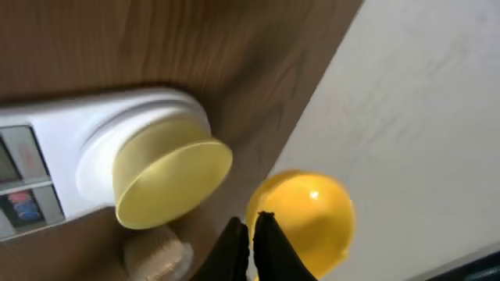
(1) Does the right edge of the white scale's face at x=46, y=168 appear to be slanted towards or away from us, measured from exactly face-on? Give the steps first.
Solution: Normal (right, down, forward): x=0.52, y=0.70, z=-0.49
Result: away
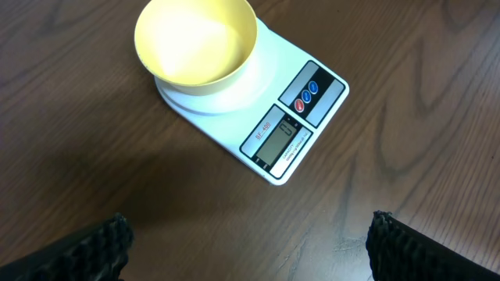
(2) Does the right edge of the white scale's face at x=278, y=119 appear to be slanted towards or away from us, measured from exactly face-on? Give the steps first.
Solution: Normal (right, down, forward): x=0.08, y=-0.23, z=-0.97
Result: away
